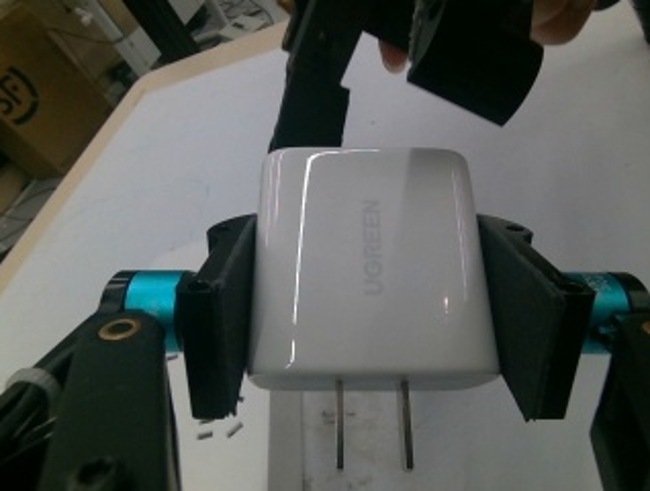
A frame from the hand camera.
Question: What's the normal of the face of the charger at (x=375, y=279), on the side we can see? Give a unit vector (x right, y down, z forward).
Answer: (0.02, -0.42, -0.91)

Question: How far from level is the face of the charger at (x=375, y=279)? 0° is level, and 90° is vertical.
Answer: 29 degrees

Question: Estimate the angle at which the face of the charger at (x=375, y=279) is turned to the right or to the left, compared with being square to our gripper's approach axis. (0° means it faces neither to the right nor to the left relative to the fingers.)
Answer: 1 degree right

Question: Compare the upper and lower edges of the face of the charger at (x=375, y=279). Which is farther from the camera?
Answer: upper

